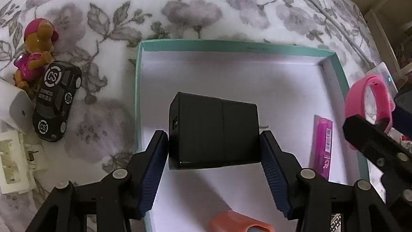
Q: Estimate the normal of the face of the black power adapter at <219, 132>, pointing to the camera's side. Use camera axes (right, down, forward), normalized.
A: (0.34, -0.26, -0.90)
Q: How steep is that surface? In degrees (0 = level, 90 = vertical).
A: 7°
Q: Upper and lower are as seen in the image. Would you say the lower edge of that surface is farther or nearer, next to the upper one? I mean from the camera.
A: Nearer
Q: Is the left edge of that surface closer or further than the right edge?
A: Closer
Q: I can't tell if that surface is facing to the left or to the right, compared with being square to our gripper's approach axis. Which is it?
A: Right
